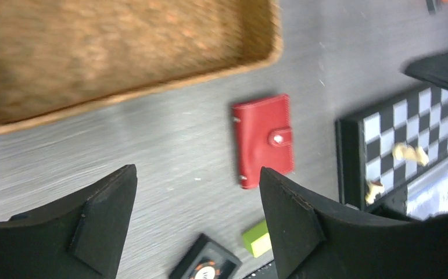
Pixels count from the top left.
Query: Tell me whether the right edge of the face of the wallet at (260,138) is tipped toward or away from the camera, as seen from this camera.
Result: Away
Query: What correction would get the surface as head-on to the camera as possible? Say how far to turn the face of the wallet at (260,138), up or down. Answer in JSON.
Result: {"turn": "up", "degrees": 12}
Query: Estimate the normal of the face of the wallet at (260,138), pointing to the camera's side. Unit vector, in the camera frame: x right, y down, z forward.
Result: [0.49, 0.17, -0.85]
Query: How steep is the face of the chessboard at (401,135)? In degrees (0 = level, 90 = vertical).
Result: 0 deg
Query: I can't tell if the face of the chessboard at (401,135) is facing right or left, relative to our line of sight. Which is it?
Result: Right
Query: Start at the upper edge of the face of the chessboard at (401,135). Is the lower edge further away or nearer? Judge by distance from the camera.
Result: Further away
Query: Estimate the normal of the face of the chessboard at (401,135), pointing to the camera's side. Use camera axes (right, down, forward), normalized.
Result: [0.51, 0.17, -0.85]
